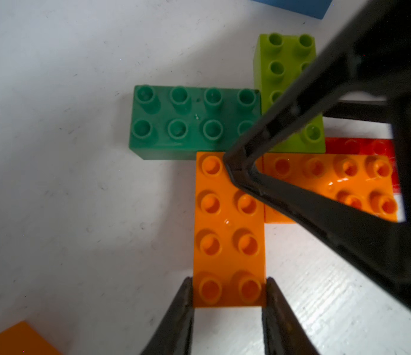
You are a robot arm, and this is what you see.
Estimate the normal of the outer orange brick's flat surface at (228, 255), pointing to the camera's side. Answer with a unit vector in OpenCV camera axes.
x=-0.09, y=-0.18, z=-0.98

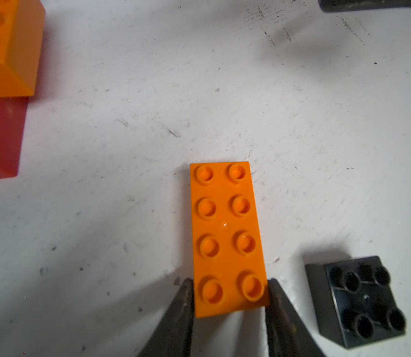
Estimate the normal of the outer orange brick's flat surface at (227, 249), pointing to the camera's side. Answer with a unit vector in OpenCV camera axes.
x=-0.01, y=-0.37, z=-0.93

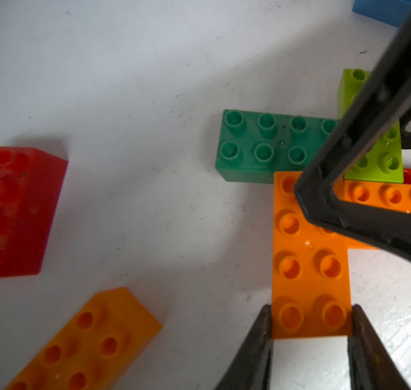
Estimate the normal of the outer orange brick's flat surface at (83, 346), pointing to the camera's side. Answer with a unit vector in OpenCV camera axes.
x=-0.26, y=-0.25, z=-0.93

